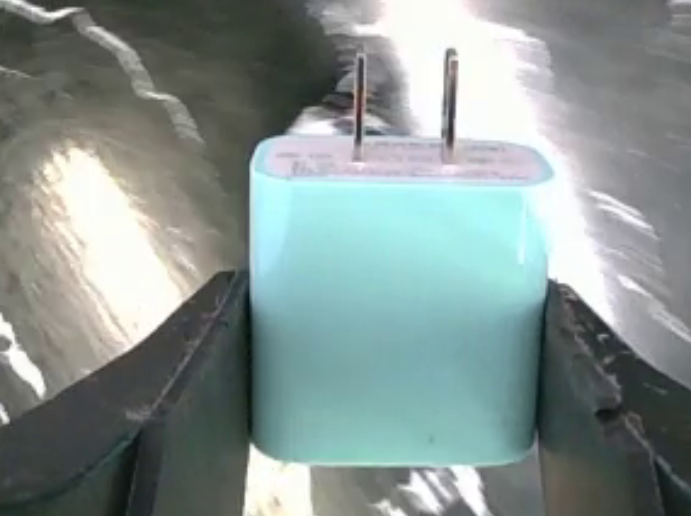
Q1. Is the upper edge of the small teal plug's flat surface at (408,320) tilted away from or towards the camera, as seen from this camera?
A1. Towards

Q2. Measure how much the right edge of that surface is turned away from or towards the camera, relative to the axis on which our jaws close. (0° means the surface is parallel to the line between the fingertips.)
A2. Away by 2°

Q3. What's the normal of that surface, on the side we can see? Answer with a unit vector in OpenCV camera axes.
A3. (-0.03, 0.30, -0.95)

